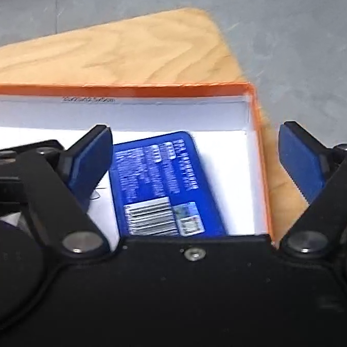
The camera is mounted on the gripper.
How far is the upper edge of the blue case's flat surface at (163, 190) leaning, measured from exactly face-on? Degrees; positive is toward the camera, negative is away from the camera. -28
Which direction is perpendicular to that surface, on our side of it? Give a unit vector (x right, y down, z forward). x=-0.06, y=-0.50, z=-0.86
